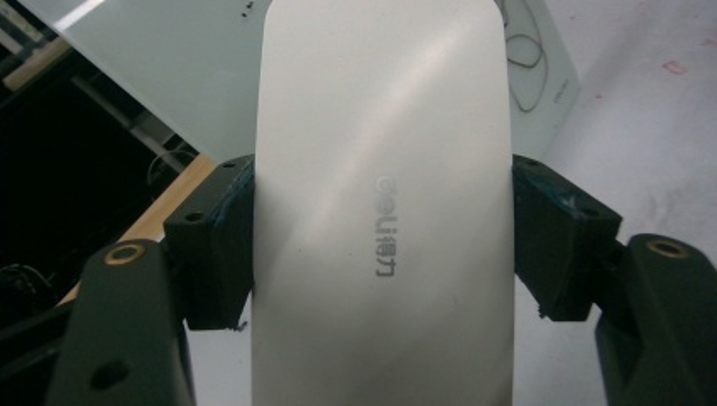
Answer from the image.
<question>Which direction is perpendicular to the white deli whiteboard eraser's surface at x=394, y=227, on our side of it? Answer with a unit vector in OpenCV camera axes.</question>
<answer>x=0.02, y=0.05, z=-1.00</answer>
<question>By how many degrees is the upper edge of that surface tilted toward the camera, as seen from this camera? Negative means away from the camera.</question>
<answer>6</answer>
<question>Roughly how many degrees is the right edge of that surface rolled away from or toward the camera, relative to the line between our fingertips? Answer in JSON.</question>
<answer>{"direction": "away", "degrees": 1}</answer>
